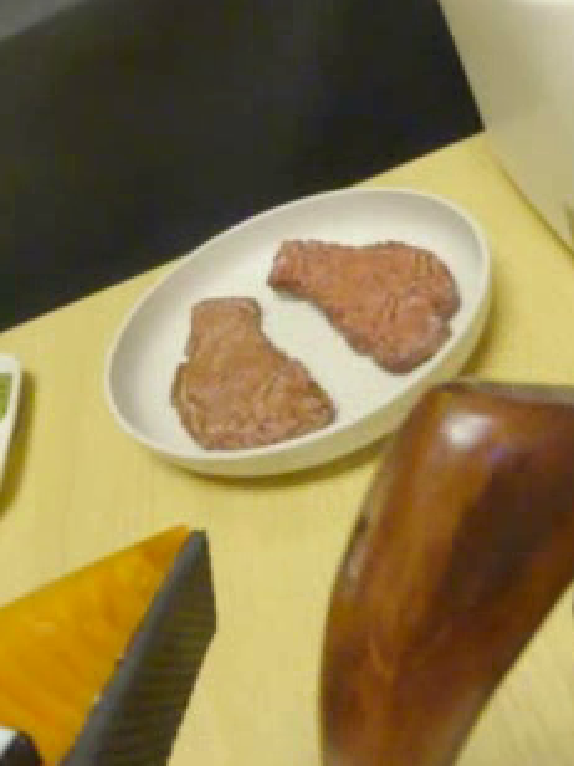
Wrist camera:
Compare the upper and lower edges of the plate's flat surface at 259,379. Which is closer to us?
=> lower
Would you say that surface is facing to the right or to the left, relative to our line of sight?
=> left
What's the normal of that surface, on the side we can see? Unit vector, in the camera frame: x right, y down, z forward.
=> x=-0.45, y=-0.65, z=-0.61
